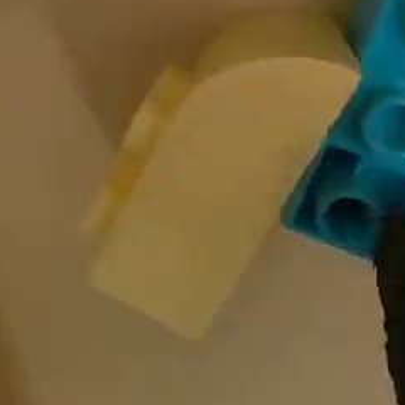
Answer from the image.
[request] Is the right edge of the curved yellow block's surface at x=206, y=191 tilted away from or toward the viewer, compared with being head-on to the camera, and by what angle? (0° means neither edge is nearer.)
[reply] 9 degrees toward
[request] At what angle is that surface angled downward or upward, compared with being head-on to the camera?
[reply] 27 degrees down
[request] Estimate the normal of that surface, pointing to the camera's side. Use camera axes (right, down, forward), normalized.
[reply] x=-0.15, y=0.47, z=-0.87
